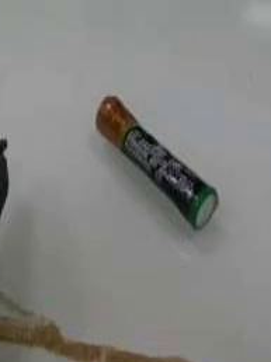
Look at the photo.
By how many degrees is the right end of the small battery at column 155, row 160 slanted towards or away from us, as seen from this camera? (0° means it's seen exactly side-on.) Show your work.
Ends: right column 212, row 215; left column 99, row 106
Axis, left to right (right, down, forward): [0.62, 0.49, -0.62]
Result: towards us by 38°
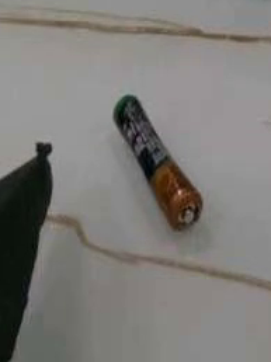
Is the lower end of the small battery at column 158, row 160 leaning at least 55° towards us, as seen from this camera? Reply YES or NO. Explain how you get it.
Ends: lower column 195, row 222; upper column 121, row 98
Axis, upper to lower (right, down, forward): [0.42, 0.60, -0.68]
Result: NO
